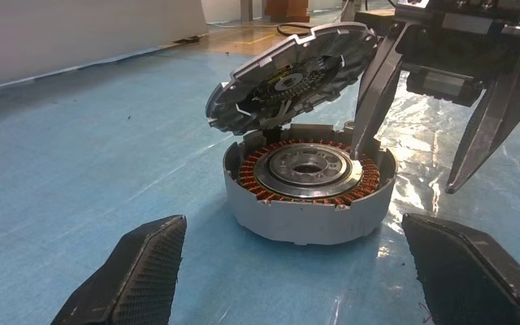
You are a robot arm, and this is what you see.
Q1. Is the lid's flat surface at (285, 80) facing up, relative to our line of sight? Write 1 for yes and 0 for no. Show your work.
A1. Normal (right, down, forward): [0.42, 0.88, -0.24]
Result: 0

